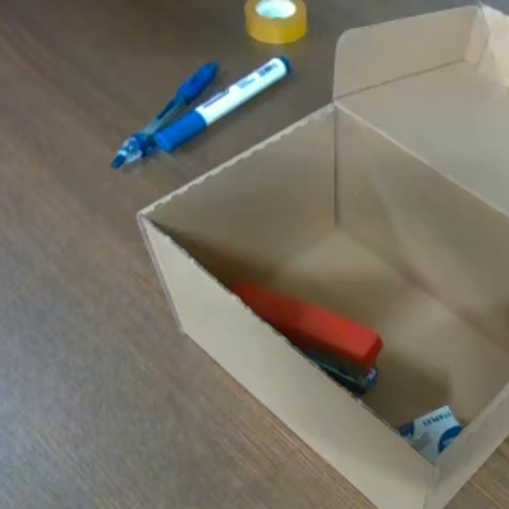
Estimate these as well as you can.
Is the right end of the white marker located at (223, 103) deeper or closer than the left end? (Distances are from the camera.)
Deeper.

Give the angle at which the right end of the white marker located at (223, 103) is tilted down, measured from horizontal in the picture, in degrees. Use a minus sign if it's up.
-33

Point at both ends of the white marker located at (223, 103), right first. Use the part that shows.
(288, 61) and (158, 145)

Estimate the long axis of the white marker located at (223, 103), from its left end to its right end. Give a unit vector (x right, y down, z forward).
[0.69, -0.60, 0.41]

